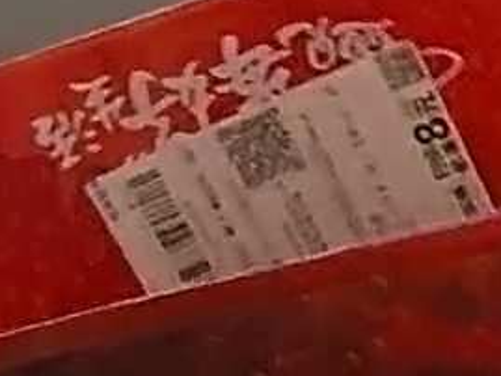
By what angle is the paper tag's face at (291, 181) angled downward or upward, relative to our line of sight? down by 22°
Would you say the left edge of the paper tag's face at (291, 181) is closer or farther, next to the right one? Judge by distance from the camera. farther
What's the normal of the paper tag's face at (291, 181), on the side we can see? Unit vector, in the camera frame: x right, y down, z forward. x=-0.25, y=0.38, z=-0.89
